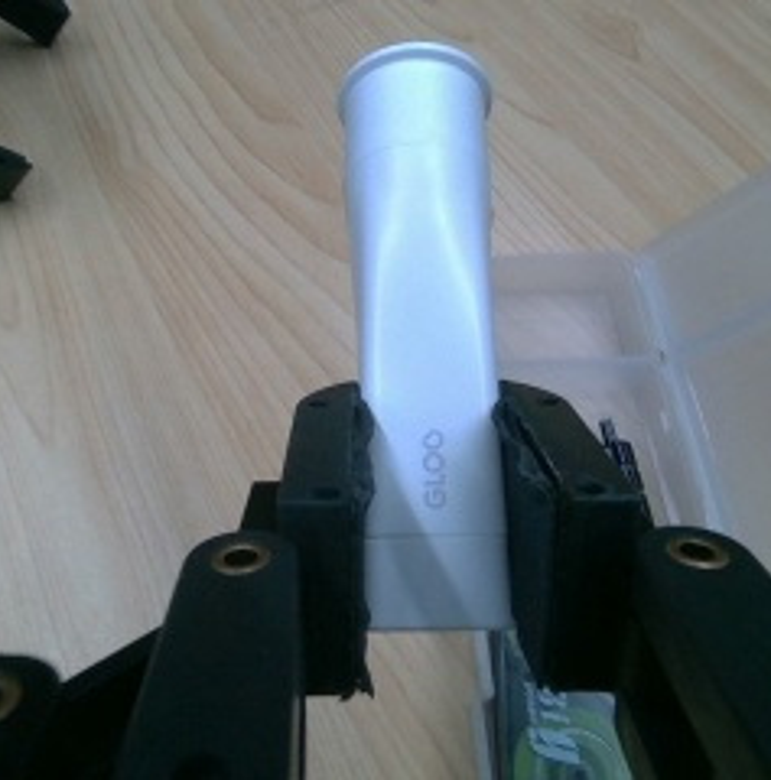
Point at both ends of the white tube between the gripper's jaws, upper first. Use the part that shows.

(415, 43) and (443, 627)

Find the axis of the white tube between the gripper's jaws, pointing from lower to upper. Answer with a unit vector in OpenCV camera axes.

x=-0.03, y=-0.96, z=0.28

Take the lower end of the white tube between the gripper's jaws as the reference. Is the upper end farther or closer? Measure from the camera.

Farther.

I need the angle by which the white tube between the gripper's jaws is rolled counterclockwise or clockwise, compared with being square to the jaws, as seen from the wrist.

Counterclockwise by 2°.

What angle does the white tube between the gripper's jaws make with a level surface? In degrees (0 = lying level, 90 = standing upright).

13°.

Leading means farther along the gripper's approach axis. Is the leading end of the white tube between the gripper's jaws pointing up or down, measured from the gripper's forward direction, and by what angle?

Up by 56°.

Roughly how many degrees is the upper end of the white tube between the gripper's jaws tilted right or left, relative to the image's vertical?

Left by 3°.

